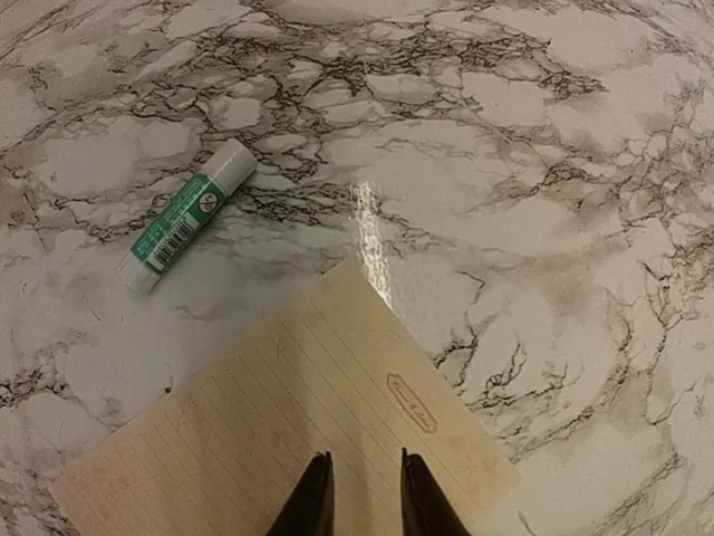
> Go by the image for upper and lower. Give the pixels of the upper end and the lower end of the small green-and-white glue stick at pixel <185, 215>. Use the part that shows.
<247, 149> and <127, 286>
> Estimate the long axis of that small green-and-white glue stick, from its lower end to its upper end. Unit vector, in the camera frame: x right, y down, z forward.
x=0.62, y=-0.76, z=0.20
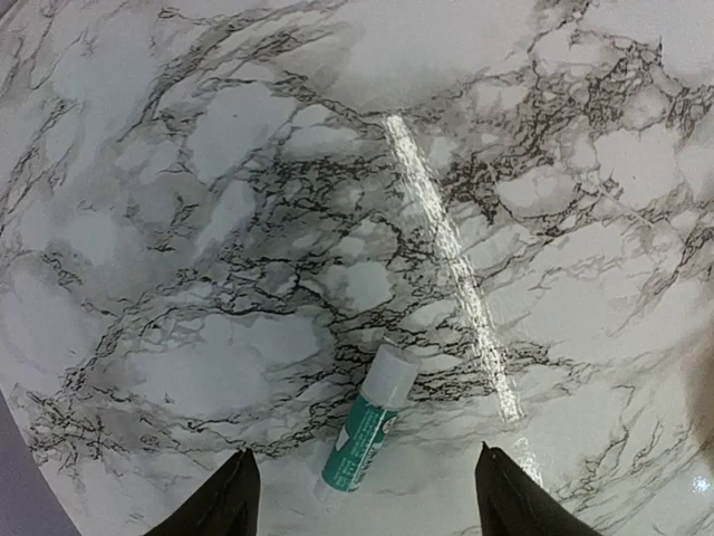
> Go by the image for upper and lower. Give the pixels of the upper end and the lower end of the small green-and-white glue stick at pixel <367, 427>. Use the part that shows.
<405, 351> and <327, 501>
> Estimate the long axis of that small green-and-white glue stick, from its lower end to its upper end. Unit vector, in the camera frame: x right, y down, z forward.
x=0.41, y=-0.91, z=-0.06
